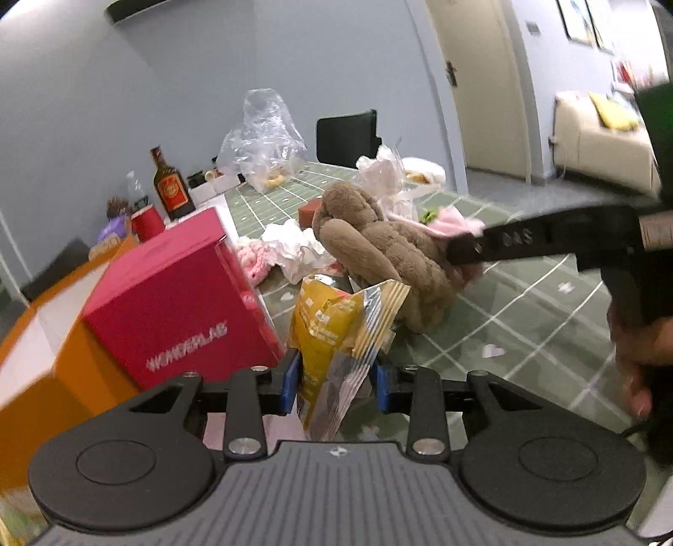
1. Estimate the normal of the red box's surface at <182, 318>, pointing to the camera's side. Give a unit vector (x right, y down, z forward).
[0.42, 0.36, -0.83]
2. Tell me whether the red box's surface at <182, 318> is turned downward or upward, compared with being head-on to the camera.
Down
